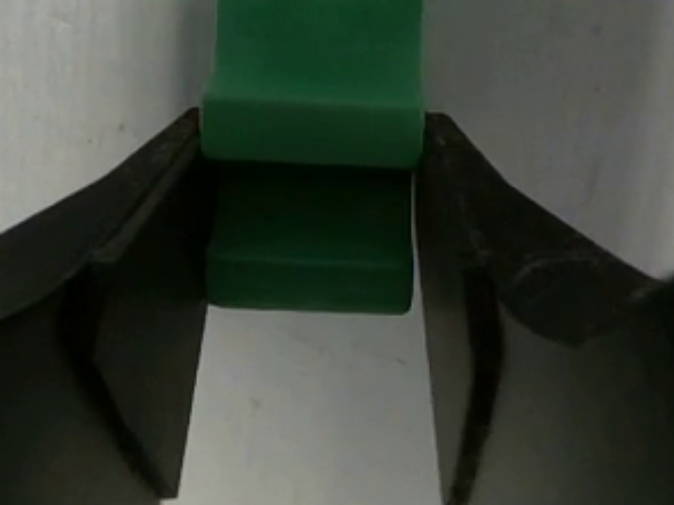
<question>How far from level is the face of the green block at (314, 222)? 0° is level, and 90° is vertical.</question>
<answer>56°</answer>
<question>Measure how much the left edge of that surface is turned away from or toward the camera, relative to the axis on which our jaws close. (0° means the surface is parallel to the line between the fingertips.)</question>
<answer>3° toward</answer>
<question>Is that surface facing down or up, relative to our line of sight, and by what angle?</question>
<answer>22° up</answer>
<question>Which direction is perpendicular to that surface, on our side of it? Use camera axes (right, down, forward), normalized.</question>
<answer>x=0.03, y=-0.35, z=-0.94</answer>
